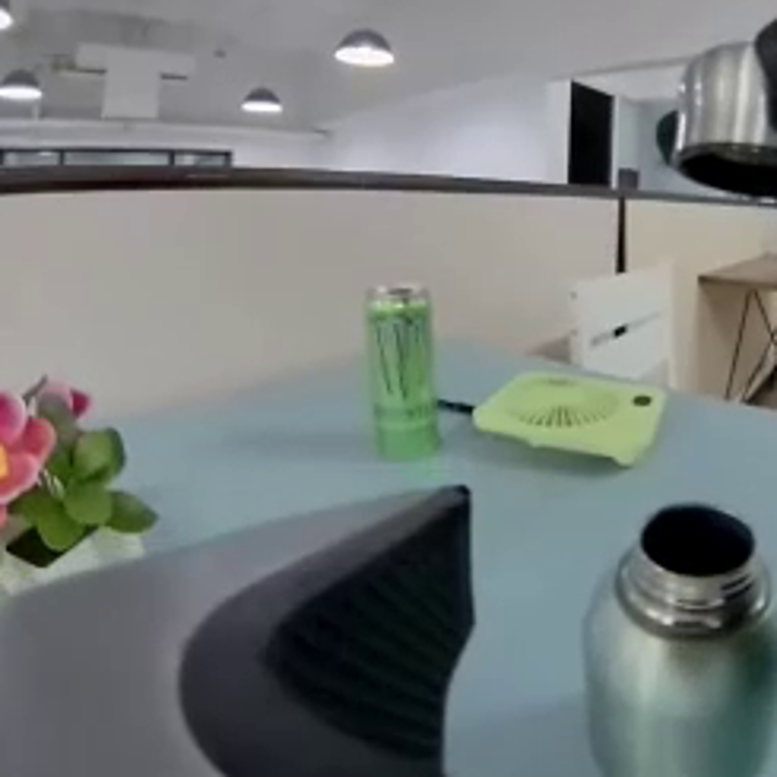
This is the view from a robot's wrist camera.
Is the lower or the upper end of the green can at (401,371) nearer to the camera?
The upper end.
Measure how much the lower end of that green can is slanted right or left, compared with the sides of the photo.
Right by 4 degrees.
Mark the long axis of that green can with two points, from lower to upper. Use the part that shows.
(409,457) and (397,286)
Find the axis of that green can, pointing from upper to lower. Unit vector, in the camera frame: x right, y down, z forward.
(0.08, 0.93, 0.36)
